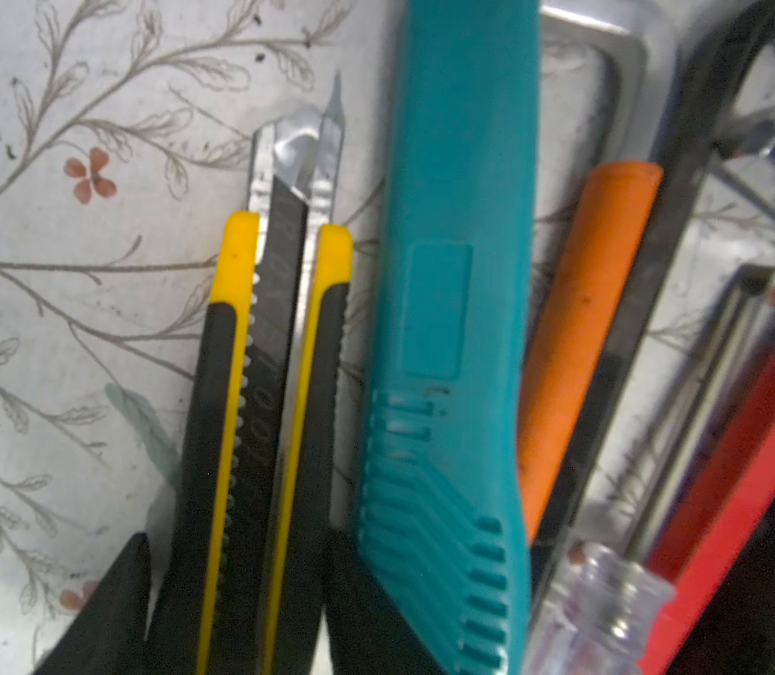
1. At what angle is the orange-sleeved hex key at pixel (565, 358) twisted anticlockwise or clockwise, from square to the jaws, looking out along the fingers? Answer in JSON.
{"direction": "clockwise", "degrees": 14}
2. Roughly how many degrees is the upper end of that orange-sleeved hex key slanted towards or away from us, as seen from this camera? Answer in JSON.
{"direction": "away", "degrees": 3}
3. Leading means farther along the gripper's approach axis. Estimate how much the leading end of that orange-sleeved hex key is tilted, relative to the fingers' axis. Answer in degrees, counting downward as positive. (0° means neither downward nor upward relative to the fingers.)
-68
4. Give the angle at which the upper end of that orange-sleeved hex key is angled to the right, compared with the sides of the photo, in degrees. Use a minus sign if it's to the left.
16
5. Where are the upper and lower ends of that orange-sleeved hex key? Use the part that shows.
(621, 161) and (516, 534)
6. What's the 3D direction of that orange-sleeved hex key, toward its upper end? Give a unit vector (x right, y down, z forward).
(0.24, -0.97, 0.01)
